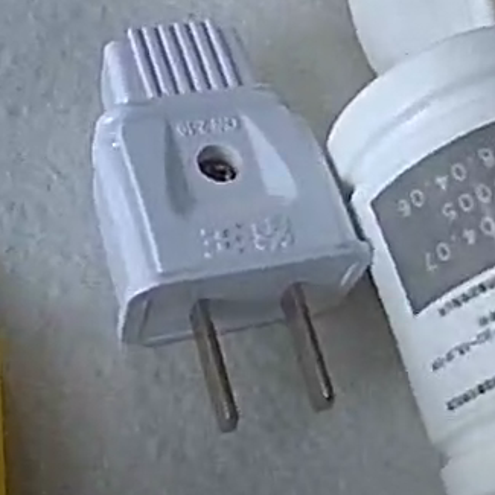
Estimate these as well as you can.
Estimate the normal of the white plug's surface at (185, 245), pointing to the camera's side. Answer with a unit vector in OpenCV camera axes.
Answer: x=0.18, y=-0.52, z=-0.84
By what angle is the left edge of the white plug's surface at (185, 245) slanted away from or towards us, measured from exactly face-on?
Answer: 8 deg towards
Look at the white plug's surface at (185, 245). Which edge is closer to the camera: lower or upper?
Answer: lower
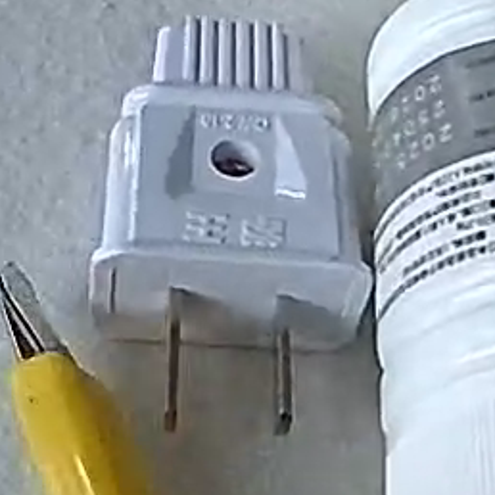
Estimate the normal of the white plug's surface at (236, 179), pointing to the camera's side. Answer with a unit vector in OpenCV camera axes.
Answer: x=0.11, y=-0.58, z=-0.80
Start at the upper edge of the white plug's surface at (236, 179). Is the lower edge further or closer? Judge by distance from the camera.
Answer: closer
